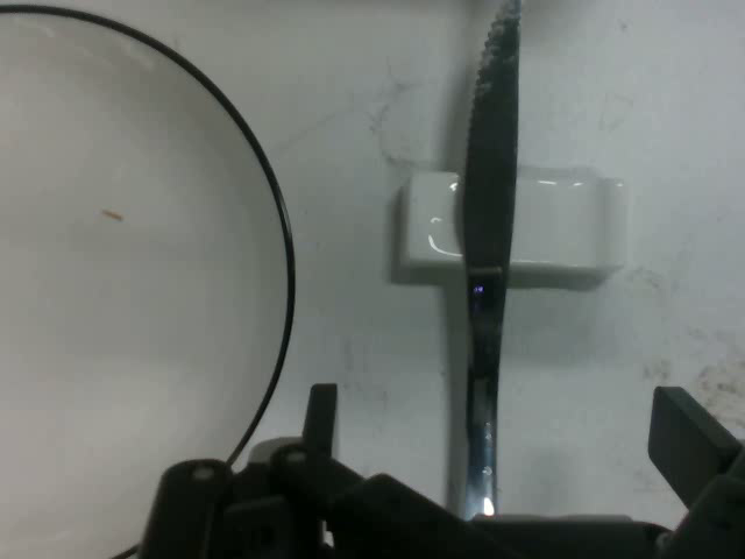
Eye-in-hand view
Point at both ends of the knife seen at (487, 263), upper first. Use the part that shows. (497, 0) and (479, 520)
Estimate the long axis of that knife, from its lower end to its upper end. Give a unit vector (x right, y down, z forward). (0.03, -1.00, -0.01)
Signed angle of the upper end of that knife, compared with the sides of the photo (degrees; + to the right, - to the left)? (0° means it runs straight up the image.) 2
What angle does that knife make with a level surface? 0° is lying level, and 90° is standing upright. 8°
